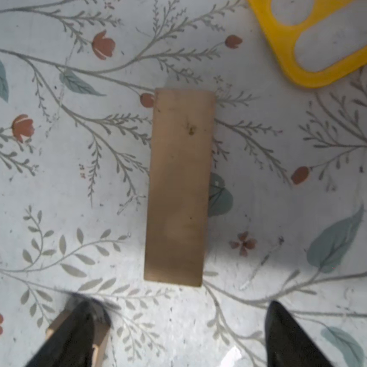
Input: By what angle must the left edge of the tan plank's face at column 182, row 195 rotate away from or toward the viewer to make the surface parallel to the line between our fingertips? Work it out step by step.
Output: Normal (right, down, forward): (-0.11, 0.15, -0.98)
Line between the fingertips: (1.00, 0.00, 0.02)
Result: turn it 8 degrees toward the viewer
